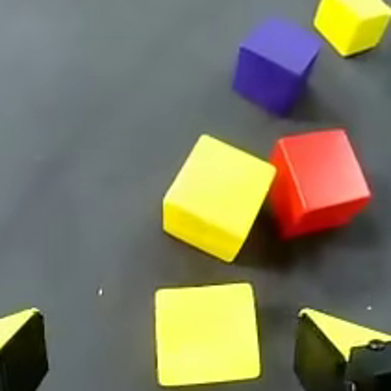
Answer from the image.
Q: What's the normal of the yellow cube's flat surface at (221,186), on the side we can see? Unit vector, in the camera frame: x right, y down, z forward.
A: [0.06, -0.43, -0.90]
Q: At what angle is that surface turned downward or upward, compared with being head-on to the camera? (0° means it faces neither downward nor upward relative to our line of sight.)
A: up by 27°
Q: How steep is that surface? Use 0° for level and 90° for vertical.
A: 1°
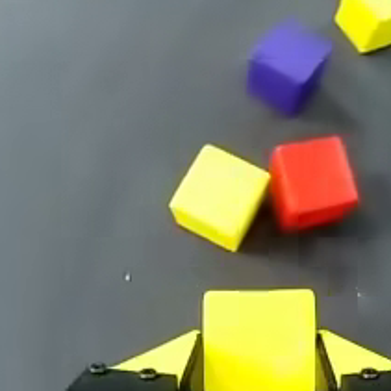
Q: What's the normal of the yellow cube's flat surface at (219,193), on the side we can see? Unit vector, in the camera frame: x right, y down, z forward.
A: [-0.08, -0.31, -0.95]
